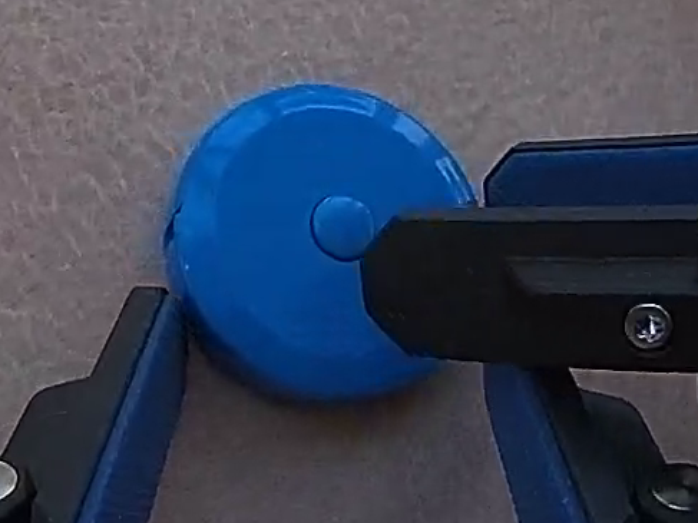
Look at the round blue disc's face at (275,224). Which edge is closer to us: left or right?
Left
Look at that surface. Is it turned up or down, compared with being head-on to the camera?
Up
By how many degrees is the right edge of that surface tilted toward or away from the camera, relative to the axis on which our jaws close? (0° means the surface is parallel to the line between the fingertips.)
Away by 14°
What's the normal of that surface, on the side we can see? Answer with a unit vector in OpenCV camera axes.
(0.26, -0.22, -0.94)
